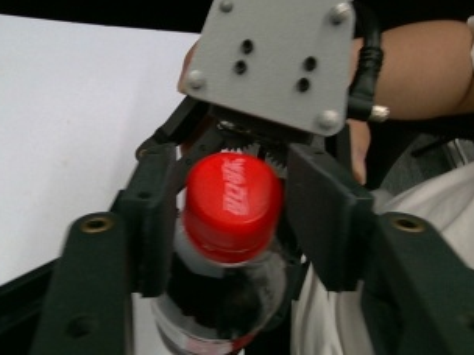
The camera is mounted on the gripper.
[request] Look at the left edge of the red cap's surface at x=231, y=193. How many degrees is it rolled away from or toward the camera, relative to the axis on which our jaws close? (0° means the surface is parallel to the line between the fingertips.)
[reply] 4 degrees toward.
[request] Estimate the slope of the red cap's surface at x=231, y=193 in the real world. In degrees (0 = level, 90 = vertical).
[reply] 2 degrees.
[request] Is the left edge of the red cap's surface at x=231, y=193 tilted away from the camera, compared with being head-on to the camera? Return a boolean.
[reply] False
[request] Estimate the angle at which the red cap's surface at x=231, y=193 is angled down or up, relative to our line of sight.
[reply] 31 degrees up.
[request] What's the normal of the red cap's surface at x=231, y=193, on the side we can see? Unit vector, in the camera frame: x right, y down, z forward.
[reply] [0.14, -0.55, -0.82]
